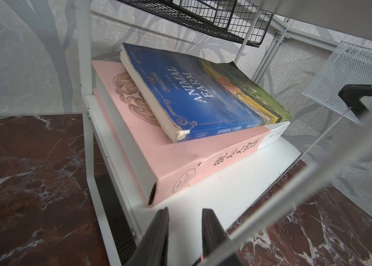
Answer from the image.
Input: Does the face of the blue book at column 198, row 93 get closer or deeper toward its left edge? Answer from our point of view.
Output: closer
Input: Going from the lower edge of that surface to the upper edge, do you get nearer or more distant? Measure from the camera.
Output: more distant
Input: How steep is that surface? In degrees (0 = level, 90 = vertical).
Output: 6°
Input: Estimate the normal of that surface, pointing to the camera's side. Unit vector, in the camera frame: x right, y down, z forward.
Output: x=0.35, y=-0.69, z=-0.64
